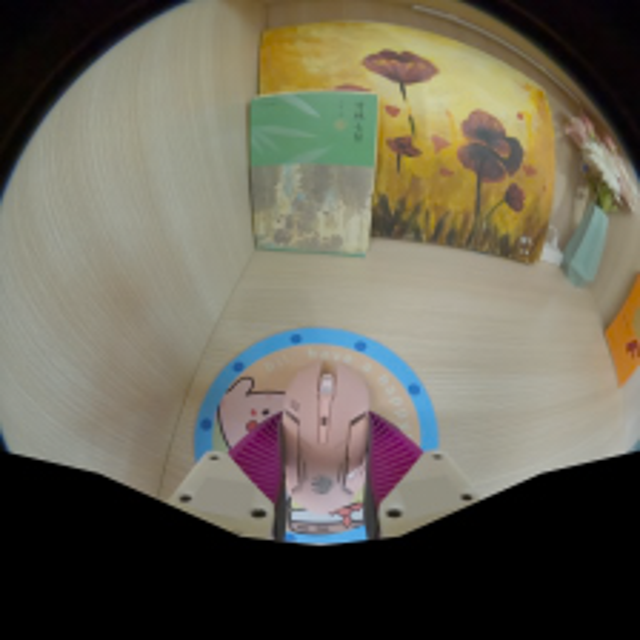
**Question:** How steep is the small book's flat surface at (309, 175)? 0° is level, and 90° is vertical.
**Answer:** 77 degrees

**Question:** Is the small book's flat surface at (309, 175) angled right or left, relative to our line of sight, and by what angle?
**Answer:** 12 degrees left

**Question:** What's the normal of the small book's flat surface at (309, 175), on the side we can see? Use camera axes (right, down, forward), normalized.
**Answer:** x=-0.17, y=0.60, z=-0.78

